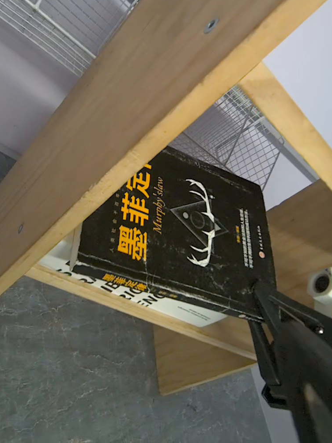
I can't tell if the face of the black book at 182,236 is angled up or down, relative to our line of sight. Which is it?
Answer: Up.
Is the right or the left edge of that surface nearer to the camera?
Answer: Left.
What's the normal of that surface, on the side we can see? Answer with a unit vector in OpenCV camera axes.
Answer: x=0.54, y=-0.32, z=-0.77
